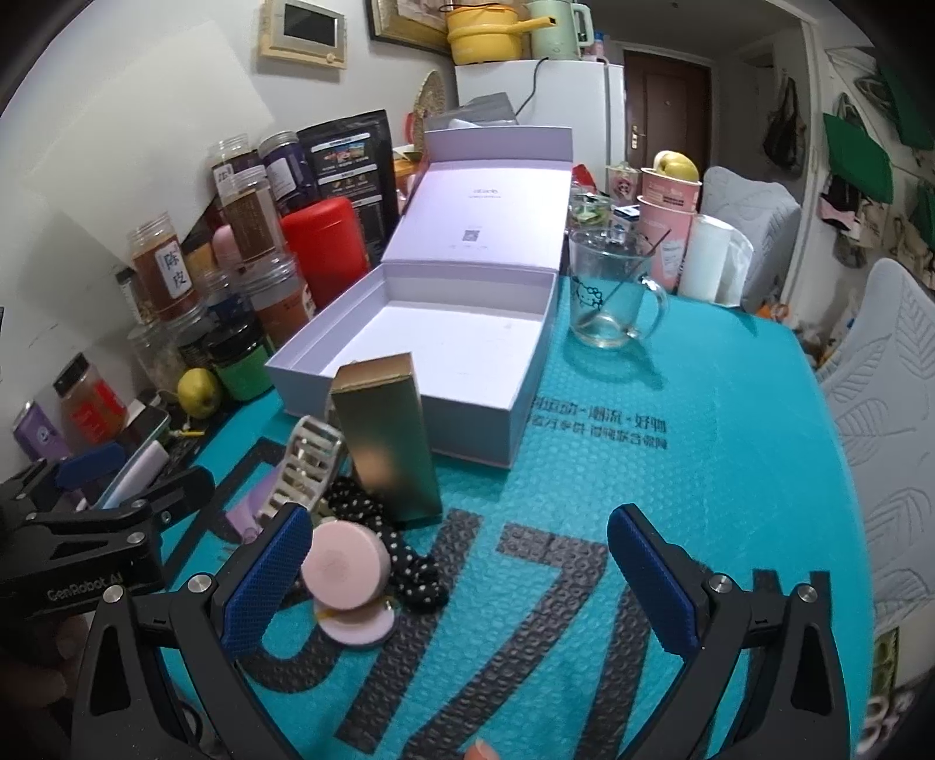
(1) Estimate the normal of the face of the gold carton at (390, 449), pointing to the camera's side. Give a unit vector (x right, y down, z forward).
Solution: [0.16, 0.41, -0.90]
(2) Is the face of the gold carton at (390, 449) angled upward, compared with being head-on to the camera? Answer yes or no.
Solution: No
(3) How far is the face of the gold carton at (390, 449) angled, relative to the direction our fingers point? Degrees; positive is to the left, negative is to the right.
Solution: -8
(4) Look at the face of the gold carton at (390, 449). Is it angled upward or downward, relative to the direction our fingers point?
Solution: Downward
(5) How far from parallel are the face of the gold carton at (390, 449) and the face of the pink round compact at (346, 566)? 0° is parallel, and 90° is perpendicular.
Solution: 51 degrees
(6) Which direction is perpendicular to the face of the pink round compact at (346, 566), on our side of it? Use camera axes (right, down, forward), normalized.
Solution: [-0.14, -0.40, -0.90]
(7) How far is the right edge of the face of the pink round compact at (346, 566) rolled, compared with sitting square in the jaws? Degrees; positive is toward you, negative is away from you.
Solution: 9
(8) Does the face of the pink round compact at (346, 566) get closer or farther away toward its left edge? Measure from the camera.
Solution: Farther away
